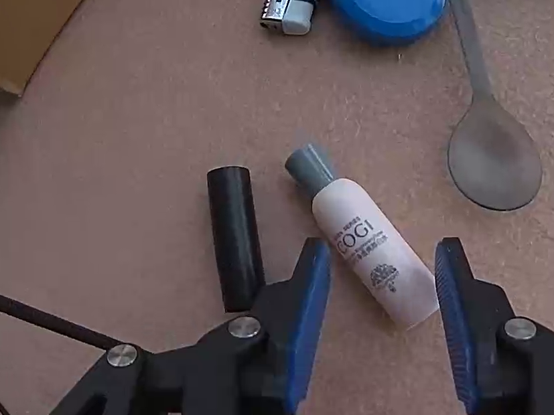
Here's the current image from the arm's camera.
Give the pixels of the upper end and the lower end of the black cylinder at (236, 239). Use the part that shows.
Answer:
(229, 166) and (246, 311)
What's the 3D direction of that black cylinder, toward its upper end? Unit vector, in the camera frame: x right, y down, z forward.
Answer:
x=-0.11, y=-0.98, z=0.17
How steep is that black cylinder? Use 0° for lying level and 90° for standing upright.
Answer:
2°
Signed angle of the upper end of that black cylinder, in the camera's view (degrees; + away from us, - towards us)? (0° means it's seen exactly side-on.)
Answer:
6
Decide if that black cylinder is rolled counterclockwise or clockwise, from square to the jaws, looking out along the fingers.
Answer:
CCW
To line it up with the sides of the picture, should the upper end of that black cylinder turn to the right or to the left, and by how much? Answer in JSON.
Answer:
{"turn": "right", "degrees": 7}
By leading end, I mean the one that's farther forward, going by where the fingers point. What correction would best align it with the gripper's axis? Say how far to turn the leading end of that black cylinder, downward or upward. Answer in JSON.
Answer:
{"turn": "down", "degrees": 59}
